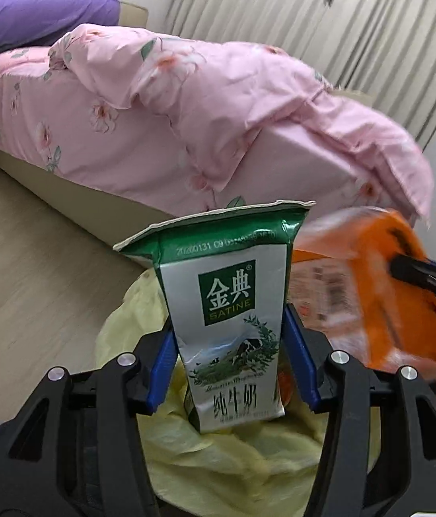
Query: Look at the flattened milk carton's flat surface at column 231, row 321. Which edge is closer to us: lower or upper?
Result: the upper edge
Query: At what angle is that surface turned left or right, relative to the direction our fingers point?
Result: 14 deg right
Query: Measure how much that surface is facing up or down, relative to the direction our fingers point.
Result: 3 deg down
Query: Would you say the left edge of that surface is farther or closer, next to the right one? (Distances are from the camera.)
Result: closer
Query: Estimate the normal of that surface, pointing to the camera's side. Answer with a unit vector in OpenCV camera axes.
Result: x=0.20, y=0.32, z=-0.92
